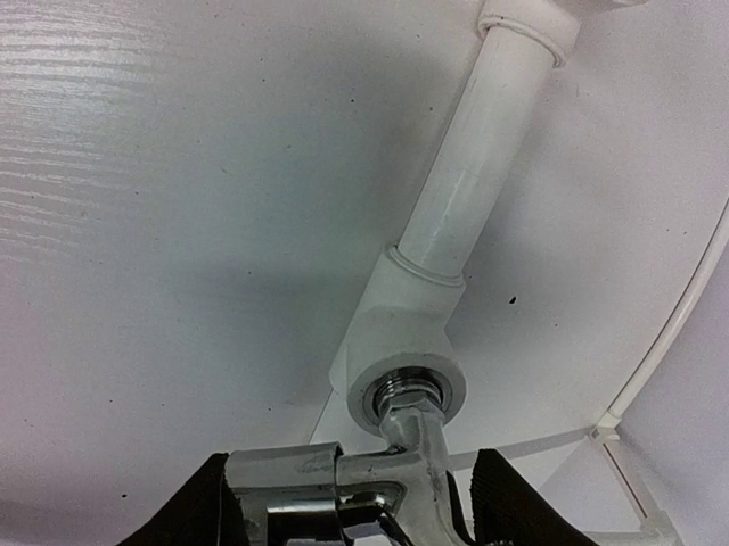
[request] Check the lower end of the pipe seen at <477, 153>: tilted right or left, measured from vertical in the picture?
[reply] left
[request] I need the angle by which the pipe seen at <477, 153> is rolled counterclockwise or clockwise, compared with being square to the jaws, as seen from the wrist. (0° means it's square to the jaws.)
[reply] 20° clockwise
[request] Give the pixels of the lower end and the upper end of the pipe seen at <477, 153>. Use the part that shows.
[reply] <427, 270> and <522, 34>
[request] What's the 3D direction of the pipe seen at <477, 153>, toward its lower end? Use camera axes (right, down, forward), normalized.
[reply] x=-0.34, y=0.87, z=0.36
